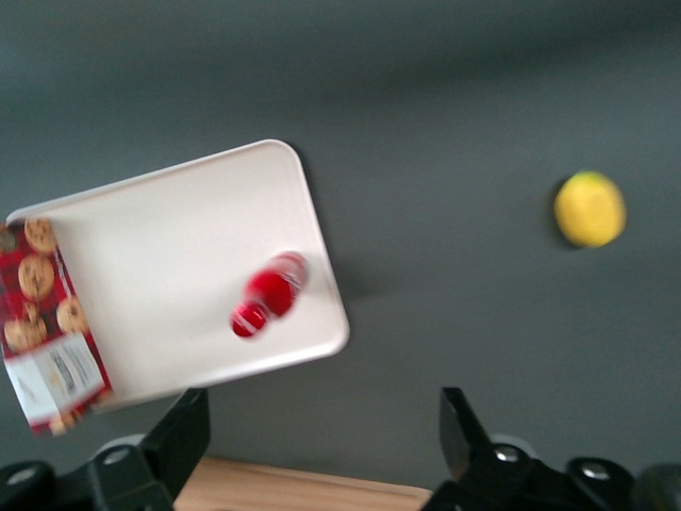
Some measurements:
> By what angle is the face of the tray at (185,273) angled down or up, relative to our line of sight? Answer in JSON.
{"direction": "down", "degrees": 12}
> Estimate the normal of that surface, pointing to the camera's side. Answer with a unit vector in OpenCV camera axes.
x=-0.02, y=0.15, z=-0.99
